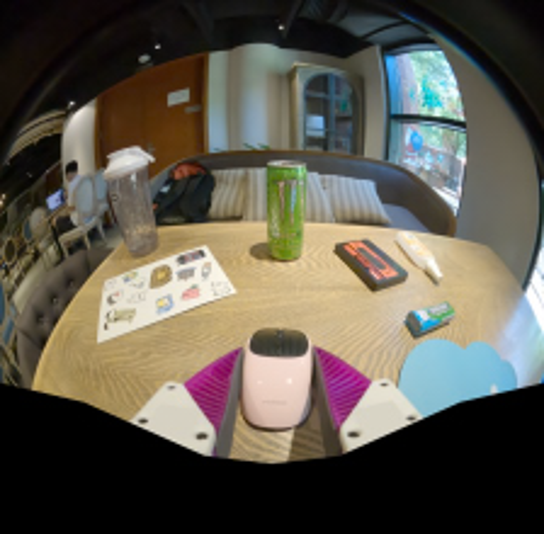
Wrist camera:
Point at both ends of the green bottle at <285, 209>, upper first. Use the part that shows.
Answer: <287, 161> and <284, 258>
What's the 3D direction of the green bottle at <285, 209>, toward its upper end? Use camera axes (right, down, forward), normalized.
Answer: (0.00, -0.83, -0.55)
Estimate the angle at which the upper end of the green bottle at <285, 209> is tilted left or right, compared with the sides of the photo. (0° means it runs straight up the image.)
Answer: right by 2°
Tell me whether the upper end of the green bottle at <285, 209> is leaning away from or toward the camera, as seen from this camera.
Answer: toward the camera
